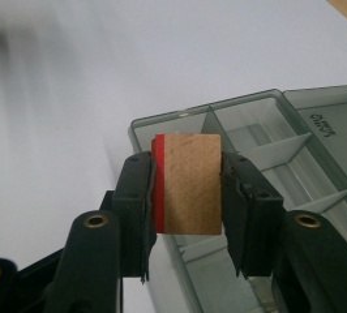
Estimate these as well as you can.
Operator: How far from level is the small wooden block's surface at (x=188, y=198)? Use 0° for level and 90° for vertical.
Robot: 34 deg
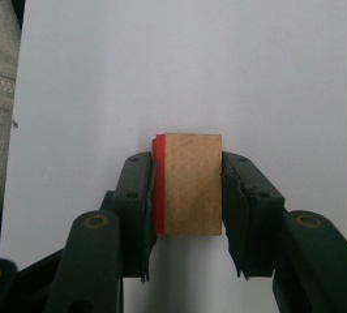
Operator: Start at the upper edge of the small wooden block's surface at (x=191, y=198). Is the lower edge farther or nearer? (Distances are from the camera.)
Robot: Farther
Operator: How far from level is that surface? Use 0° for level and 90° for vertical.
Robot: 11 deg
